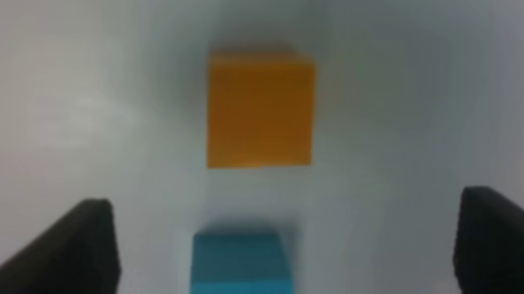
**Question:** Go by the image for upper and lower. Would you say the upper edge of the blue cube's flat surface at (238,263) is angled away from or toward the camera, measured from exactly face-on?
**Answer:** Away from the camera.

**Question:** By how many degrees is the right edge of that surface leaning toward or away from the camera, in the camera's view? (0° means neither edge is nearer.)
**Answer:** Away from the camera by 1 degree.

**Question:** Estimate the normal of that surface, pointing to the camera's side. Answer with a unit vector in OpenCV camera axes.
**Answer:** (0.03, -0.95, -0.30)

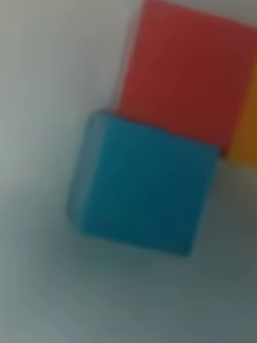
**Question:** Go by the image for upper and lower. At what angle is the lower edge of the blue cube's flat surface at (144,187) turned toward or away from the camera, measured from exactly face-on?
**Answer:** Away from the camera by 6 degrees.

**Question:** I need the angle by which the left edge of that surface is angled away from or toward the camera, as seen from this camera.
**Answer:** Toward the camera by 10 degrees.

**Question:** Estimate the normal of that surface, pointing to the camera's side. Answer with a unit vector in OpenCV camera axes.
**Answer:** (0.14, 0.07, -0.99)

